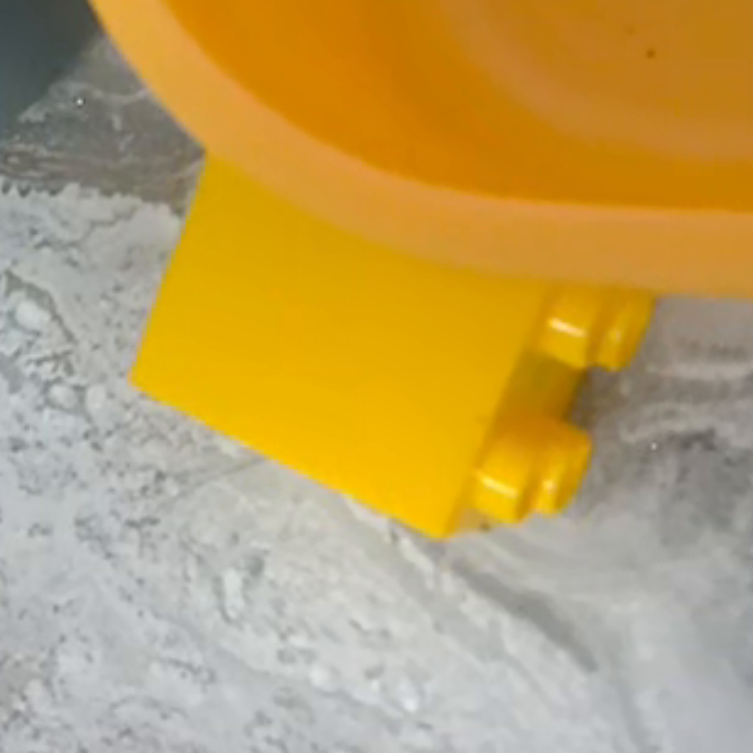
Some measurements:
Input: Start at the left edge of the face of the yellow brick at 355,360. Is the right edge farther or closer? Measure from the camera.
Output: Closer
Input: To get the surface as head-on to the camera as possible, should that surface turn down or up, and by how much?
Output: 0°
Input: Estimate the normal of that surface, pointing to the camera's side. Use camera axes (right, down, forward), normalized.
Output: (-0.31, 0.00, -0.95)
